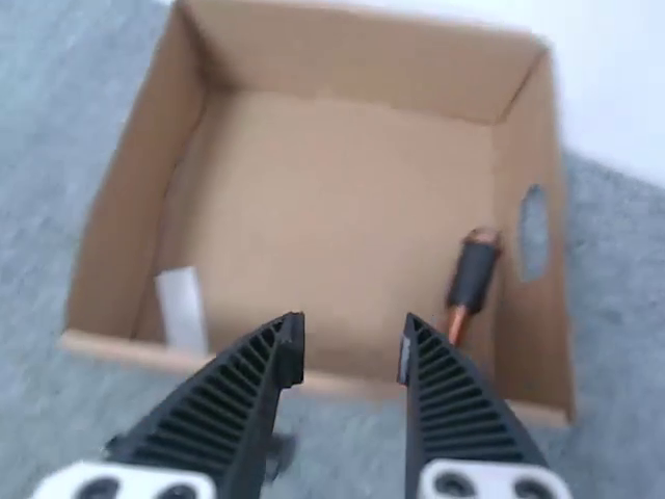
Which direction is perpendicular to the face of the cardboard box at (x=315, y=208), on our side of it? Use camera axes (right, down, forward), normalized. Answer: x=0.05, y=-0.34, z=-0.94
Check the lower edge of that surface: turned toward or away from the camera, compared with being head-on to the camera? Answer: Toward the camera.
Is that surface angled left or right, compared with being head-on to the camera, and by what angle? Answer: 1 deg right.
